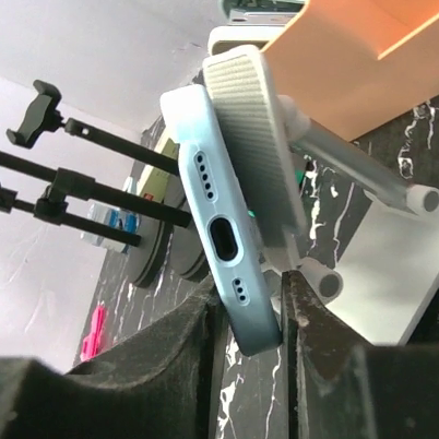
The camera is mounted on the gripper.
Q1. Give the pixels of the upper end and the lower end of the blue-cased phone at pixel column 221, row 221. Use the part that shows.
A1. column 182, row 87 and column 259, row 352

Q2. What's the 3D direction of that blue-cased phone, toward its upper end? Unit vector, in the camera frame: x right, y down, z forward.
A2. (-0.28, -0.96, -0.06)

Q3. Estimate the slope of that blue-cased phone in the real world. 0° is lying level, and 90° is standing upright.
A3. 34 degrees

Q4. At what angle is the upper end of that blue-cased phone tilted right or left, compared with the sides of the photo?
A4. 16 degrees left

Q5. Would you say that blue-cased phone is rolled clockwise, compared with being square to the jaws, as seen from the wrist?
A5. no

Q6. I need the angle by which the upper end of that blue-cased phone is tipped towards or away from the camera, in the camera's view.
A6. 4 degrees towards

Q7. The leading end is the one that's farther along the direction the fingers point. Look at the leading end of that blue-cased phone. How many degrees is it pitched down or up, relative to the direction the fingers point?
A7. 46 degrees up

